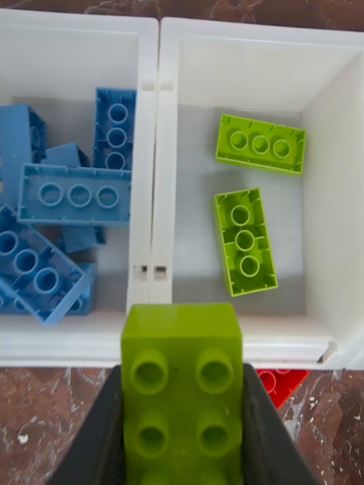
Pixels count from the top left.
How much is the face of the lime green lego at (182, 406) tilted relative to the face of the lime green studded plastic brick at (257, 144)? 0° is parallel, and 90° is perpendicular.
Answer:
5°.
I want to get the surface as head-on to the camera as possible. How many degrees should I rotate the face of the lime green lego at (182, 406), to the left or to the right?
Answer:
Turn it 1° left.
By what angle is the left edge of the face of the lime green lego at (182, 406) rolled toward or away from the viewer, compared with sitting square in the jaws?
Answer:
0°.
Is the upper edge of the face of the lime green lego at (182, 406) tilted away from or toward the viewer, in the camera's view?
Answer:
Toward.
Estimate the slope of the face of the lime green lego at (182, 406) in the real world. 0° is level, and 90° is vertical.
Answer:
12°.
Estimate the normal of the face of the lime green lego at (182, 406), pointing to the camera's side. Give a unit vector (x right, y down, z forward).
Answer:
(0.01, 0.19, -0.98)
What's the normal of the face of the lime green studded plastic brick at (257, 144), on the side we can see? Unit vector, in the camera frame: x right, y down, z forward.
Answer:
(0.05, 0.11, -0.99)
